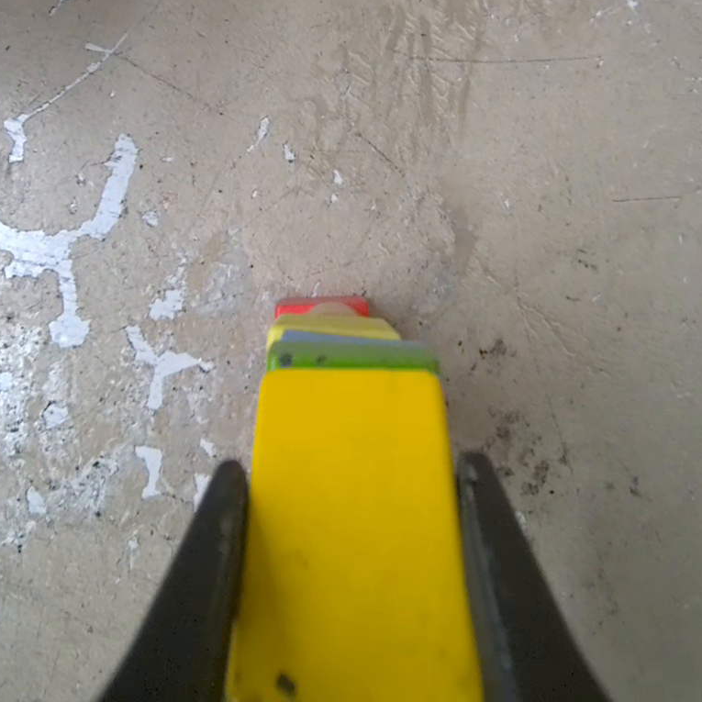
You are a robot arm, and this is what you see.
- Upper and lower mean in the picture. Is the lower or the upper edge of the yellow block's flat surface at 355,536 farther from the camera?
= upper
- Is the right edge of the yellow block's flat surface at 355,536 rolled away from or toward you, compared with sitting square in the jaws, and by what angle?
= 0°
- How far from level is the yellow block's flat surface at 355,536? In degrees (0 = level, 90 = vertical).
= 40°
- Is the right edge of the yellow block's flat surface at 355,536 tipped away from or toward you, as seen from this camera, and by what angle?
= 2° away
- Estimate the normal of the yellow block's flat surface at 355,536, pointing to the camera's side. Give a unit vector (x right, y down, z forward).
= (0.02, -0.51, -0.86)
